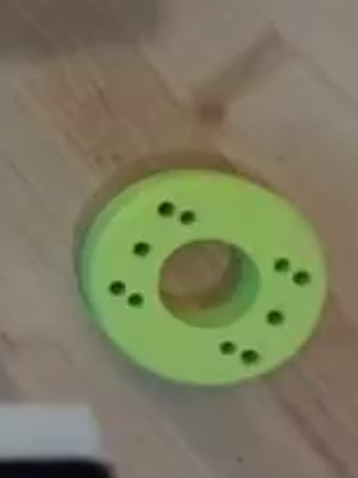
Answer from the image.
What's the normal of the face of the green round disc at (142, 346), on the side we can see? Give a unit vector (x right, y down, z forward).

(0.30, 0.26, -0.92)

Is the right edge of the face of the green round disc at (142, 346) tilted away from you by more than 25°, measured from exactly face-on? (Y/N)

N

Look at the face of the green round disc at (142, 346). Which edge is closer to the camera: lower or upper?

The upper edge

